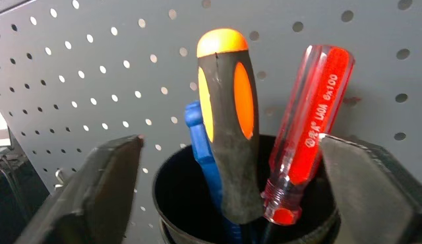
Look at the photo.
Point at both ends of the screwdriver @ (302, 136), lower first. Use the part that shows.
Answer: (272, 222) and (332, 46)
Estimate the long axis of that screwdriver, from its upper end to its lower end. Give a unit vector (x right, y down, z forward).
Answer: x=-0.21, y=0.93, z=0.29
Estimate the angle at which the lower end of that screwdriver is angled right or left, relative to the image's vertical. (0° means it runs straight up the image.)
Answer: 19° left
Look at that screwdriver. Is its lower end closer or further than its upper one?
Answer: further
